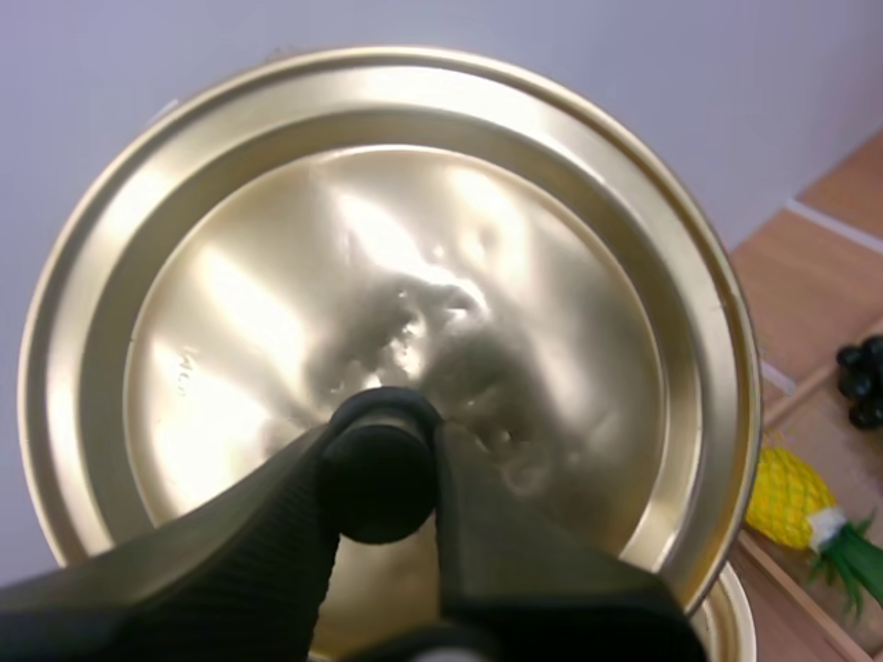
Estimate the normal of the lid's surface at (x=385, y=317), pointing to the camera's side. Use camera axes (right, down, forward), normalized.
x=0.01, y=0.05, z=-1.00
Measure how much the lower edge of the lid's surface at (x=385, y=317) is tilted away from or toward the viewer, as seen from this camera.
Away by 1°
